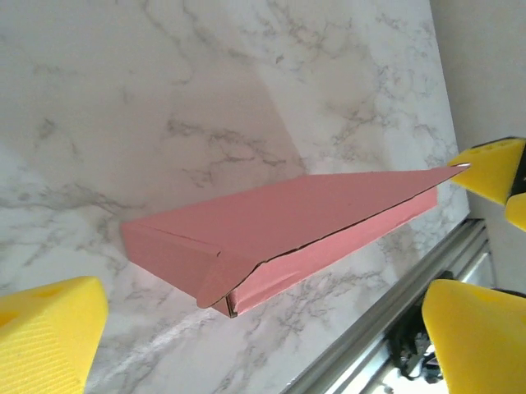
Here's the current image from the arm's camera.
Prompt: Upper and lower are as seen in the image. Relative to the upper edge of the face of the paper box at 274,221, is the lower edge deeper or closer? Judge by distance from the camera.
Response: closer

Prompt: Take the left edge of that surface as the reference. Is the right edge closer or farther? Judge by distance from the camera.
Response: closer

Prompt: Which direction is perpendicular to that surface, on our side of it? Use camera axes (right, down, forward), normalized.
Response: (-0.15, -0.98, -0.15)

